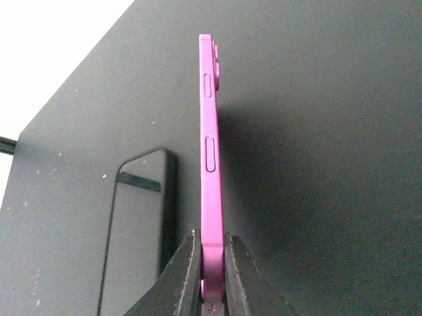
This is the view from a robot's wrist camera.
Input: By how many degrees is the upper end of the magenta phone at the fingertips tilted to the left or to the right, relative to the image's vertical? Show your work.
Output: Ends: upper [208, 34]; lower [214, 313]
Result: Left by 1°
